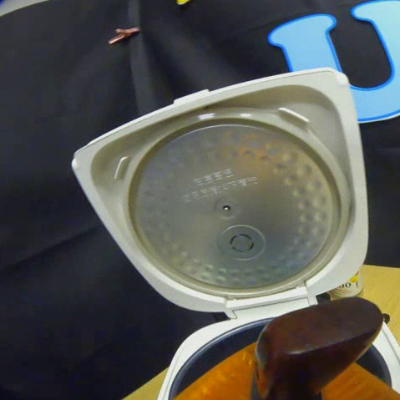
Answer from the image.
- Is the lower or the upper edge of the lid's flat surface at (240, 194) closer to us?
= Upper
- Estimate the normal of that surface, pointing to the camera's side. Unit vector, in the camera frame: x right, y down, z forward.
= [-0.19, 0.45, -0.87]
